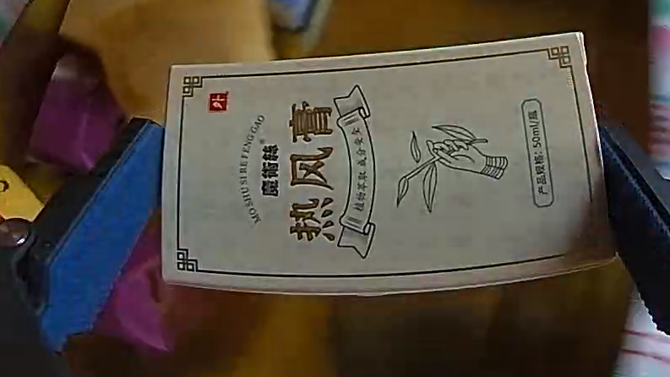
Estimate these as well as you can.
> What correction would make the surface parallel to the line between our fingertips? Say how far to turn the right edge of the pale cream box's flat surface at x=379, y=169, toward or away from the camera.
Turn it away from the camera by 6 deg.
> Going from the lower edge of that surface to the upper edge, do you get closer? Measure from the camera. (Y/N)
N
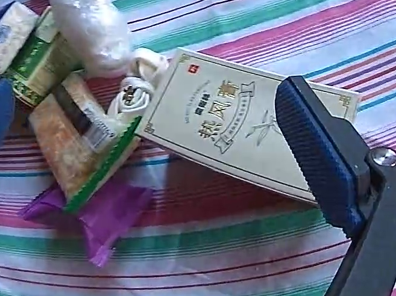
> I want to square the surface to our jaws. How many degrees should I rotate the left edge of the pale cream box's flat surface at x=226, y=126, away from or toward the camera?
Turn it toward the camera by 23 deg.
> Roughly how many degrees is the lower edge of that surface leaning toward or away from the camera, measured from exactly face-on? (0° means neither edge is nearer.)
Toward by 16 deg.
